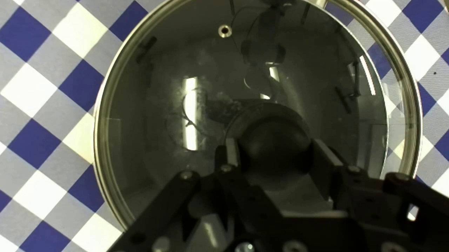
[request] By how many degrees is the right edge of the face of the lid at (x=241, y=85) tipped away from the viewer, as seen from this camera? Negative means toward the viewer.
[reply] 5
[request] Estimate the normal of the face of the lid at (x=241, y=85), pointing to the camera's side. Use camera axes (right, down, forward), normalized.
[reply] (0.02, 0.10, -1.00)
